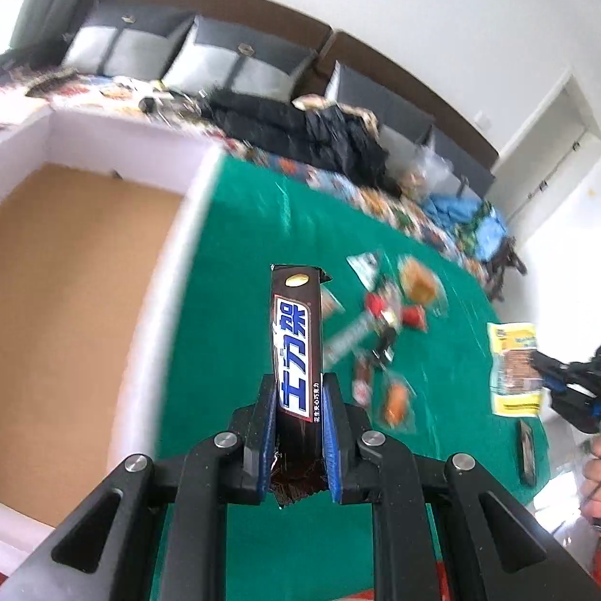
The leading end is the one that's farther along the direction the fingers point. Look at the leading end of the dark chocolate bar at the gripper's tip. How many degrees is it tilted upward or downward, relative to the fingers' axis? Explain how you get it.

Ends: upper x=296, y=265; lower x=299, y=506
Axis, lower to upper (right, down, forward): (-0.01, -0.96, 0.29)
Fingers: (-0.02, -0.24, 0.97)
Result: 59 deg up

